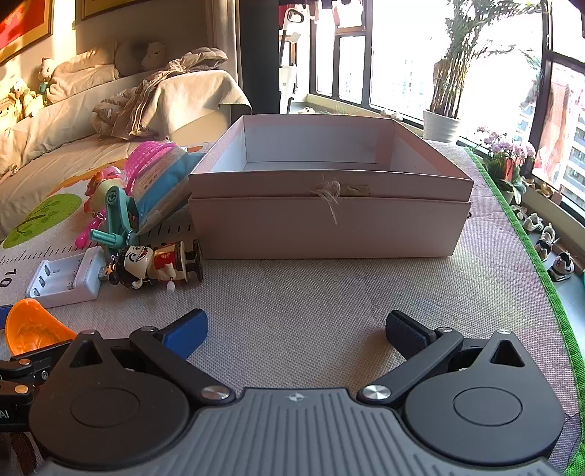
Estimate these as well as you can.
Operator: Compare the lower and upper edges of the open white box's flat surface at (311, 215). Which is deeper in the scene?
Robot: the lower edge
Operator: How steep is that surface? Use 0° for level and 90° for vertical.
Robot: 89°
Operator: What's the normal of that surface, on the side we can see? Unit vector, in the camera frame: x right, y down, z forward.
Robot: x=-0.02, y=0.60, z=-0.80
